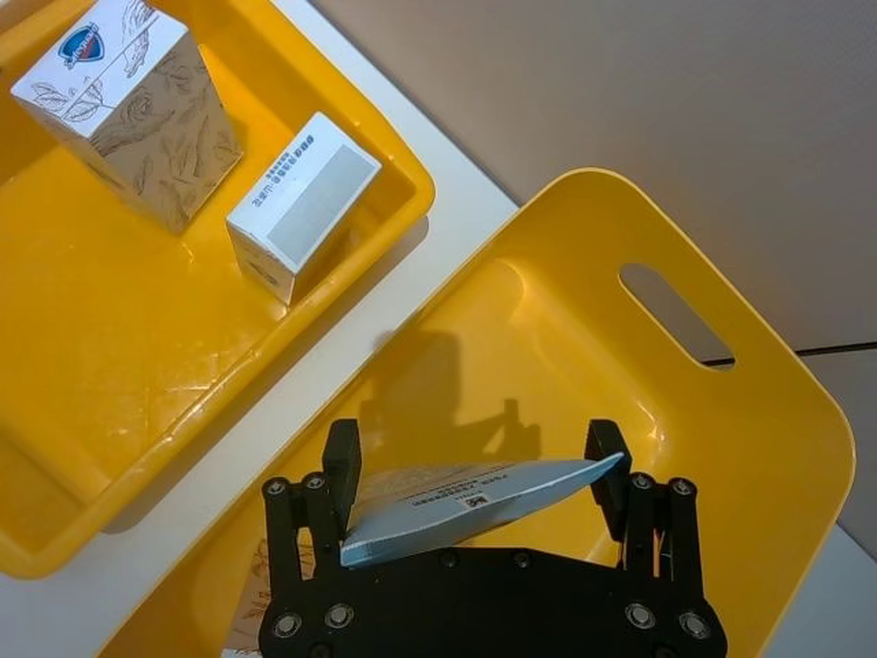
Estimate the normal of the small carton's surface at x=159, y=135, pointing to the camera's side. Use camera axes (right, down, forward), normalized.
x=0.84, y=0.54, z=0.00
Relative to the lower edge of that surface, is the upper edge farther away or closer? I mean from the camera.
Closer
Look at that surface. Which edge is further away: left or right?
Right
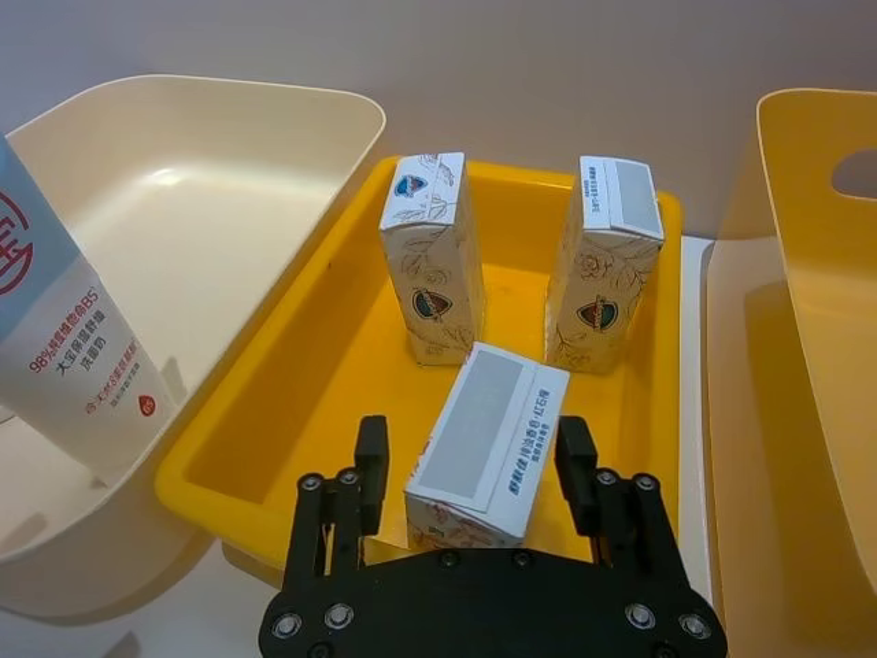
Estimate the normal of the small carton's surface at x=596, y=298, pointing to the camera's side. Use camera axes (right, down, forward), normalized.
x=-0.20, y=0.72, z=-0.66
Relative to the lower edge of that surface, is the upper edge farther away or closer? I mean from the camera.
Closer
